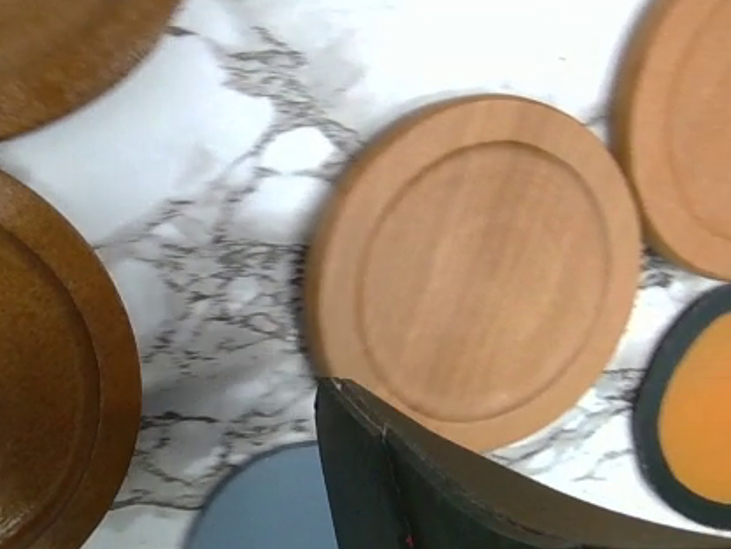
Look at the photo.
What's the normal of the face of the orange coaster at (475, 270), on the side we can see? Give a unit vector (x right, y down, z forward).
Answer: [0.44, 0.19, -0.88]
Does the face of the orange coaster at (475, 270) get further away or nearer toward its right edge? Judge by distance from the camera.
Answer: Further away
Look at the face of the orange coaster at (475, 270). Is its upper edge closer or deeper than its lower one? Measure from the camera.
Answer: Closer
